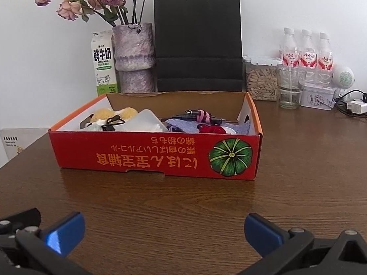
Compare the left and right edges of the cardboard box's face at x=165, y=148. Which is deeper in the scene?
The left edge.
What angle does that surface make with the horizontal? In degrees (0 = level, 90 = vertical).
88°.
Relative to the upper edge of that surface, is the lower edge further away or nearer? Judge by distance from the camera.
Further away.
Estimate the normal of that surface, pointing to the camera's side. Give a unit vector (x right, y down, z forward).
[-0.15, 0.46, -0.88]
